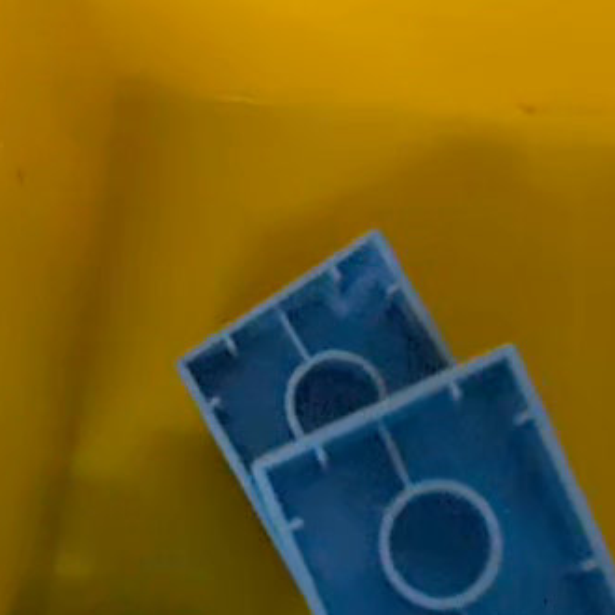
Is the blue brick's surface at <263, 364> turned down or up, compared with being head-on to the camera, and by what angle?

9° up

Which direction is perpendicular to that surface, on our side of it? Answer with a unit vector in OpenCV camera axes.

(-0.01, -0.20, -0.98)

